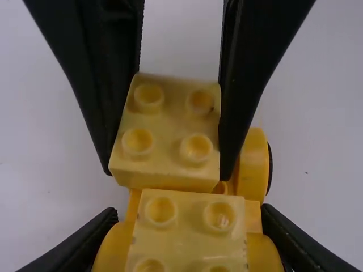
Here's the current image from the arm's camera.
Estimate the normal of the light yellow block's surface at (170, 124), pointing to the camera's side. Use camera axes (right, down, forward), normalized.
x=0.07, y=-0.33, z=-0.94
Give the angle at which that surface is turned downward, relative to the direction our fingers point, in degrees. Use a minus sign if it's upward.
-45
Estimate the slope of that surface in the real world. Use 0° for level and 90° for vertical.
17 degrees
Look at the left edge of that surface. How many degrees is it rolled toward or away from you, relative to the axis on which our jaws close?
toward by 5 degrees
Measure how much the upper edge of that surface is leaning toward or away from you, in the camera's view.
away by 22 degrees
